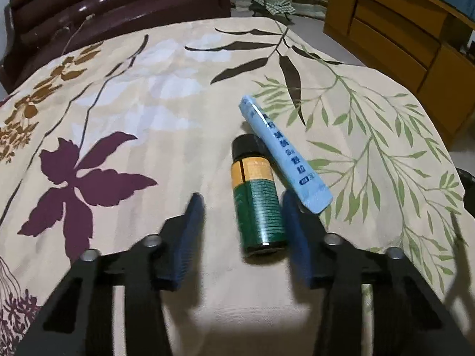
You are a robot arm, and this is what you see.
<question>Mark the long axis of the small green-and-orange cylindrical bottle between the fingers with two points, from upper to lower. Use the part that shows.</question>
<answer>x=245, y=134 and x=266, y=255</answer>
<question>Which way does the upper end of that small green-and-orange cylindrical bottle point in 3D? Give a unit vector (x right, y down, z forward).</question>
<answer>(-0.11, -0.85, 0.52)</answer>
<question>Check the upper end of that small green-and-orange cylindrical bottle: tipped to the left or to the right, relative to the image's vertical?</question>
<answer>left</answer>
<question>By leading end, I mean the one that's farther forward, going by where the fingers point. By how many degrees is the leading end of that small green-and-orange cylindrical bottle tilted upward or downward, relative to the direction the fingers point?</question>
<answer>up by 34 deg</answer>
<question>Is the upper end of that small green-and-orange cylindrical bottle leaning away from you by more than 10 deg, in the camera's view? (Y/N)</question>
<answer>Y</answer>
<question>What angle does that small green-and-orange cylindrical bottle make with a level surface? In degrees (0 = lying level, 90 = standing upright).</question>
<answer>2 deg</answer>
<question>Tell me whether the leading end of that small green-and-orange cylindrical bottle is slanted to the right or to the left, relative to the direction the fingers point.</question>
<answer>left</answer>
